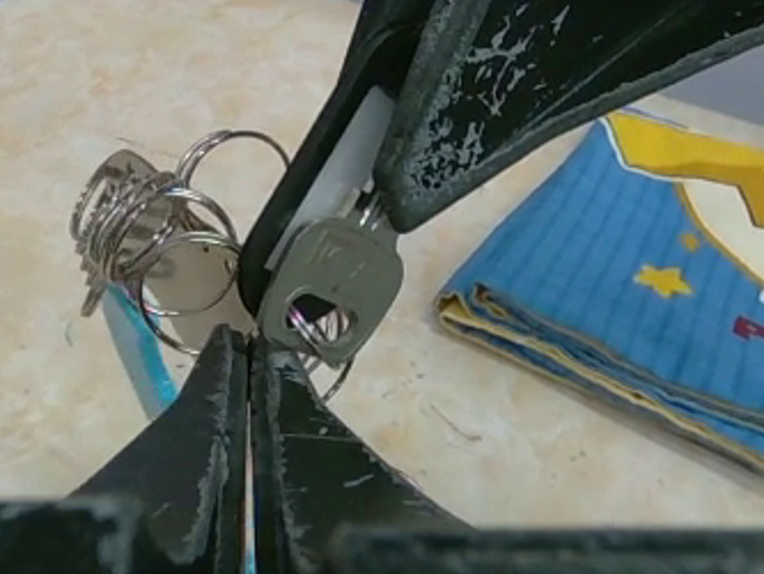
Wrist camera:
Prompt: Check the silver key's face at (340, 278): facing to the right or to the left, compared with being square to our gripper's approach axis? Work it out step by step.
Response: Normal (right, down, forward): [0.58, 0.47, -0.66]
Fingers: [-0.08, -0.80, 0.60]
Result: right

